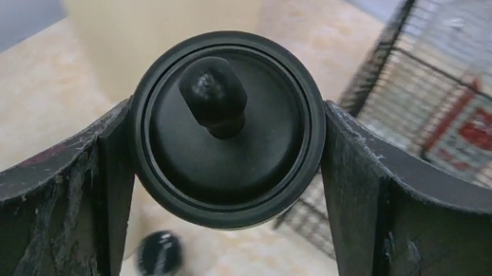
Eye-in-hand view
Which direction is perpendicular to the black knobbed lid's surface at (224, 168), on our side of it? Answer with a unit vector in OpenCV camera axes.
x=0.02, y=-0.10, z=-1.00
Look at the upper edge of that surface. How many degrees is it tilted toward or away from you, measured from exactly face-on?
2 deg away
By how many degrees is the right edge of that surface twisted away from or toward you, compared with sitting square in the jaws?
0 deg
